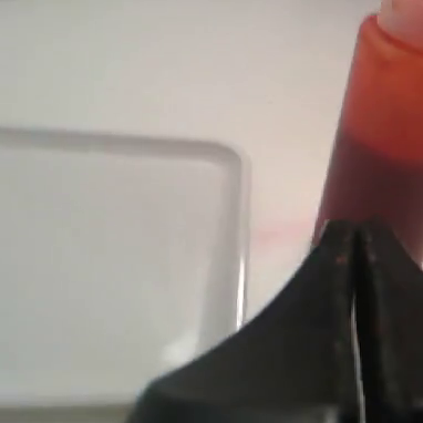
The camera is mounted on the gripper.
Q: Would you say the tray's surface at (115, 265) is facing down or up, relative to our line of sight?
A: Up.
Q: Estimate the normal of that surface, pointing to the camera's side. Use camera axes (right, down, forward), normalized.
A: x=0.05, y=-0.77, z=-0.64
